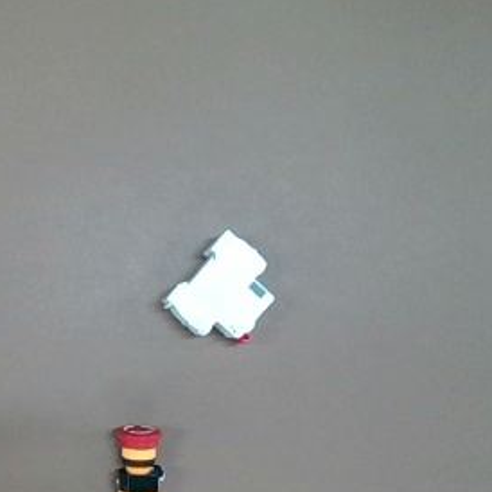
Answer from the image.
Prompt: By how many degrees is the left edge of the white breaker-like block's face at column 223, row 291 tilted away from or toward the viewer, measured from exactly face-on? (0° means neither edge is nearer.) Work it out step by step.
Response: Normal (right, down, forward): x=0.23, y=-0.10, z=-0.97
Result: toward the viewer by 12°

